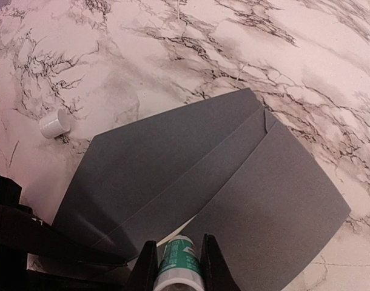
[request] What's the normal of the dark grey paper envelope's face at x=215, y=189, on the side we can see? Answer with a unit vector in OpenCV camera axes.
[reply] x=-0.07, y=-0.28, z=-0.96
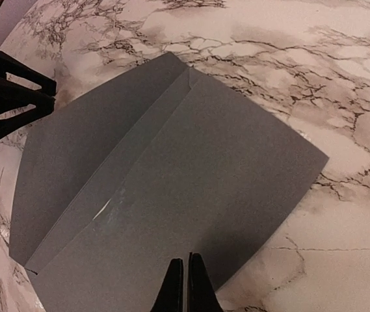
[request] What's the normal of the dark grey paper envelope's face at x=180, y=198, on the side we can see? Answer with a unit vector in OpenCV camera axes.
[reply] x=-0.29, y=-0.29, z=-0.91
